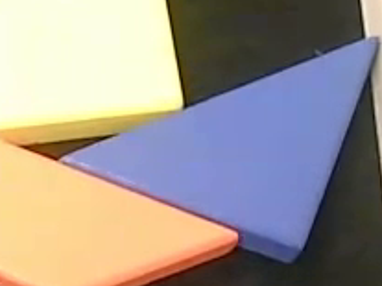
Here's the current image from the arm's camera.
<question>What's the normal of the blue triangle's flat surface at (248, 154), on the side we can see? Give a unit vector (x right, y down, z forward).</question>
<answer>[0.14, -0.57, -0.81]</answer>
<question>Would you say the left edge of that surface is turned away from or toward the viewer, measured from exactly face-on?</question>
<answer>toward</answer>
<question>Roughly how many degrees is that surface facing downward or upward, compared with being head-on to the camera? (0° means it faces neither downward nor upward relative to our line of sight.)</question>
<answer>up by 34°</answer>
